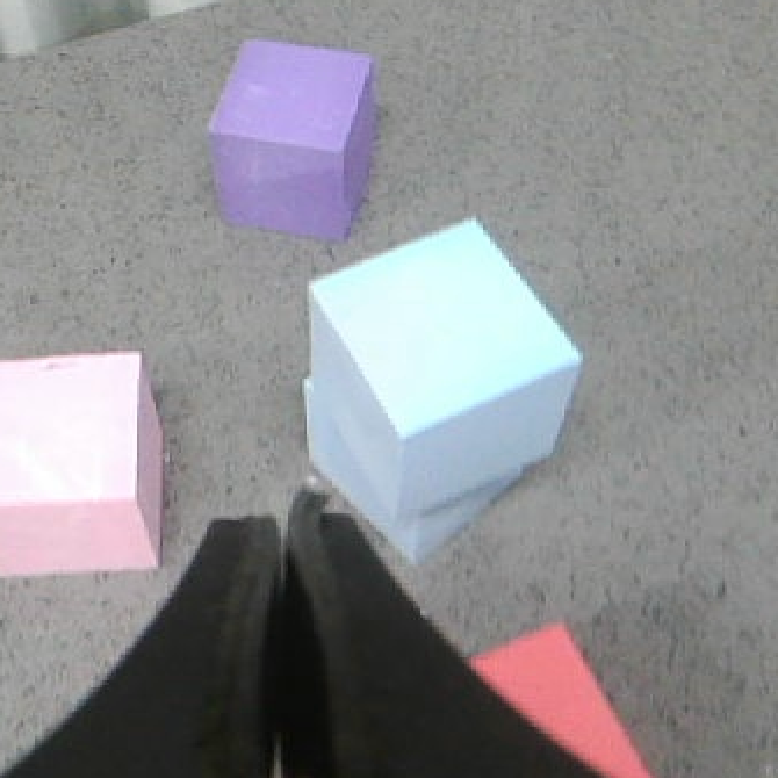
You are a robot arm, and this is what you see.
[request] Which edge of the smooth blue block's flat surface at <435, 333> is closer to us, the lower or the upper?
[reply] lower
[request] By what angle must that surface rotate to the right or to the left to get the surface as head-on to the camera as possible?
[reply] turn it 5 degrees left
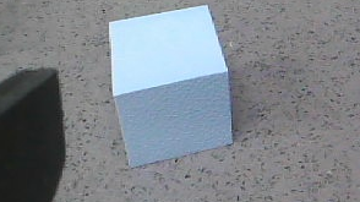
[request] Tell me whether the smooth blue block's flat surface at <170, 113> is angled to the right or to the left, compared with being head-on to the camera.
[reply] right
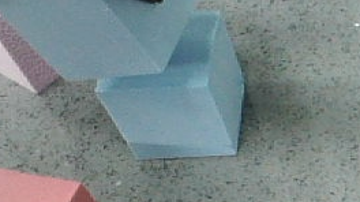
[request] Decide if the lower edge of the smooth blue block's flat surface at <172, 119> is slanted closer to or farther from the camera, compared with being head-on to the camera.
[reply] farther
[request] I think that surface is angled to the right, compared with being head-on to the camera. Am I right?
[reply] no
